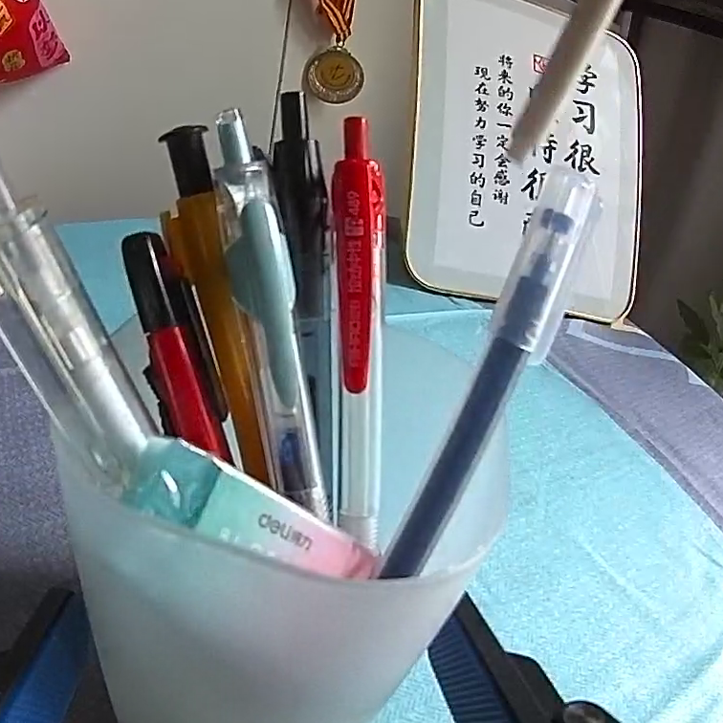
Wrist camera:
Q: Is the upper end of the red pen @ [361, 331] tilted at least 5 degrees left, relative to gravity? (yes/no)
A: yes
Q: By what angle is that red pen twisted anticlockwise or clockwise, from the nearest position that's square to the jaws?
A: anticlockwise by 2 degrees
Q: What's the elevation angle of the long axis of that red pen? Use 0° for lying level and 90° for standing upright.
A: 60 degrees
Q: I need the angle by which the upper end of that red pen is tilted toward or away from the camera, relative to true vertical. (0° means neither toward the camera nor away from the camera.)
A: away from the camera by 26 degrees
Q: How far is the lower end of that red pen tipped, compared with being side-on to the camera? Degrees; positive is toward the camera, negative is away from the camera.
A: -1
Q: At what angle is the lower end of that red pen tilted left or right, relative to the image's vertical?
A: right by 1 degree
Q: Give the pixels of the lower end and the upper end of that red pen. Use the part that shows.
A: [359, 547] and [354, 117]
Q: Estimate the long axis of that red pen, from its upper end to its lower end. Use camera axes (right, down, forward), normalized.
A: [0.00, 1.00, 0.06]
